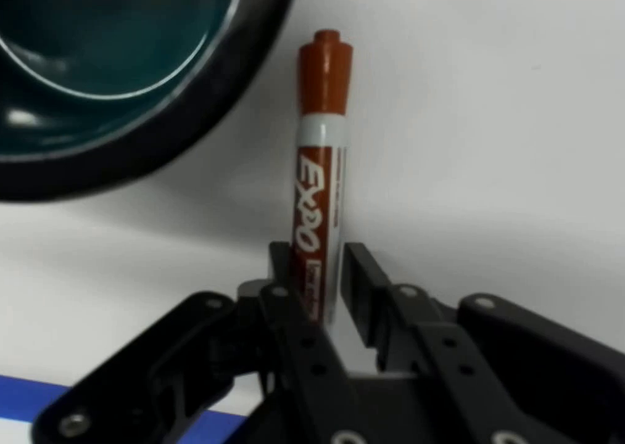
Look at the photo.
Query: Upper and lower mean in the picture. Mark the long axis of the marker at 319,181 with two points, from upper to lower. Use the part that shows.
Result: 328,29 and 310,324
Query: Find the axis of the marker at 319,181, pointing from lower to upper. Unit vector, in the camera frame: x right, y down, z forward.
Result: x=0.06, y=-0.99, z=-0.11
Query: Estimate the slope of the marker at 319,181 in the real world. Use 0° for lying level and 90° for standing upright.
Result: 12 degrees
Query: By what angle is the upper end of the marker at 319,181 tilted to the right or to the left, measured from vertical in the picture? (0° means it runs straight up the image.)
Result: Right by 3 degrees
